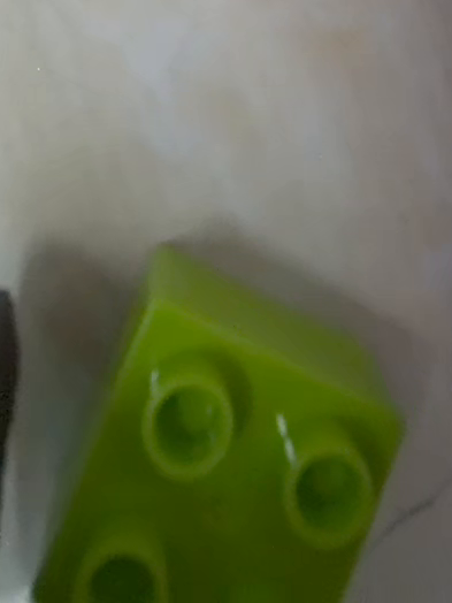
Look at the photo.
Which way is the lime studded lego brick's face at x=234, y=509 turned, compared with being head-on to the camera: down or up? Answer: Down
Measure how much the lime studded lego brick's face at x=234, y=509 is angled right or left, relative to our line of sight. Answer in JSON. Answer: {"direction": "right", "degrees": 5}
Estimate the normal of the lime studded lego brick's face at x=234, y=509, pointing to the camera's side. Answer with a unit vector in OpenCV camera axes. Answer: x=0.07, y=0.34, z=-0.94
